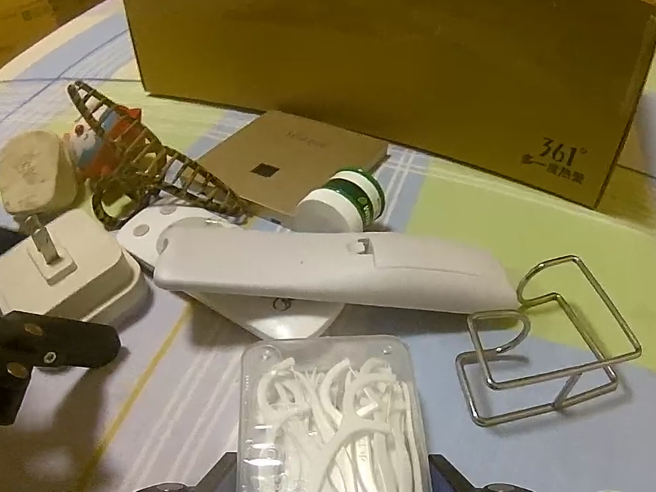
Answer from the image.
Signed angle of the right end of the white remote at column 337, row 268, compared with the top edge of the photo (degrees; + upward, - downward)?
-5
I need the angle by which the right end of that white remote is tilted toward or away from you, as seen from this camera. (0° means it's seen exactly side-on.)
away by 6°
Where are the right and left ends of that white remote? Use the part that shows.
column 519, row 287 and column 154, row 257
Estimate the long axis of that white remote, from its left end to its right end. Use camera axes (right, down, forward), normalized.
x=0.99, y=0.08, z=0.07
